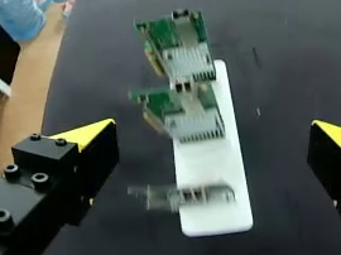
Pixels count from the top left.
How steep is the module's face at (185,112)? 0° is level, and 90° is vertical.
88 degrees.
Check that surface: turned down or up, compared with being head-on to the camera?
Down.
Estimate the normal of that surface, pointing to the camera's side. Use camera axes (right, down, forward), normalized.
(0.03, 0.92, -0.39)
